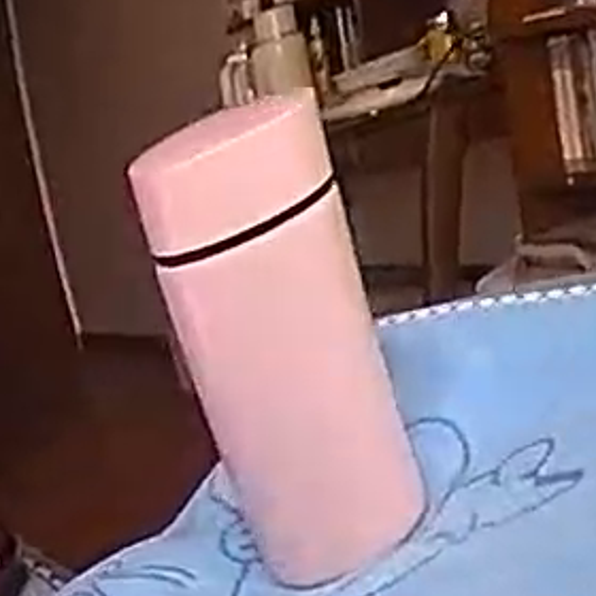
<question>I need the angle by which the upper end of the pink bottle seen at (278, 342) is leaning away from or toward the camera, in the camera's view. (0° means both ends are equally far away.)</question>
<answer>toward the camera by 21 degrees</answer>
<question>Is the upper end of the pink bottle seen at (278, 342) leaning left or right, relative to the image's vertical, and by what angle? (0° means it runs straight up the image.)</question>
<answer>left by 16 degrees</answer>
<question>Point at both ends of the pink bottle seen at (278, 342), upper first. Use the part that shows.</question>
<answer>(222, 110) and (352, 571)</answer>
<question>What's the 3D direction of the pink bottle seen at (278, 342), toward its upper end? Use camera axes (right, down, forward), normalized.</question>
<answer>[-0.30, -0.90, -0.32]</answer>
